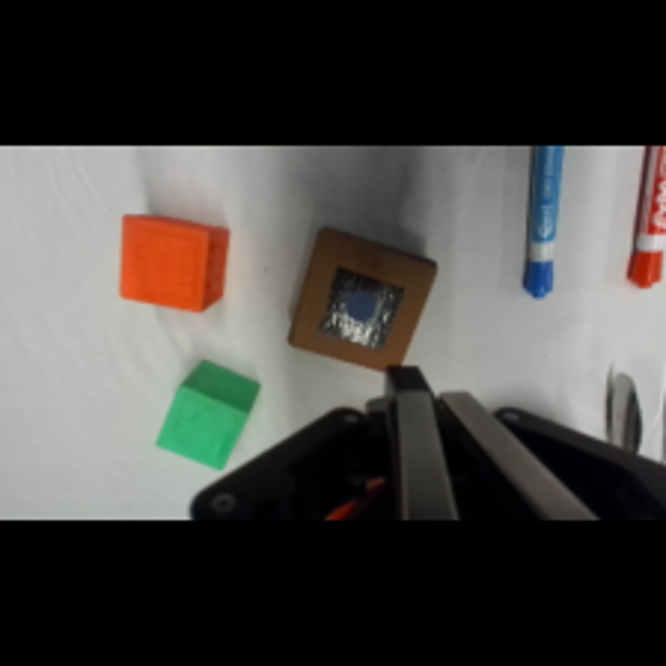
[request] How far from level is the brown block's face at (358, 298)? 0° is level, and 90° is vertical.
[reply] 0 deg
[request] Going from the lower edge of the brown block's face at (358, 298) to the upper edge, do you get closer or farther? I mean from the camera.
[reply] closer
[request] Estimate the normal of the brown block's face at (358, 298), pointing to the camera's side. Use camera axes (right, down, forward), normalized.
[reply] [0.00, 0.27, -0.96]
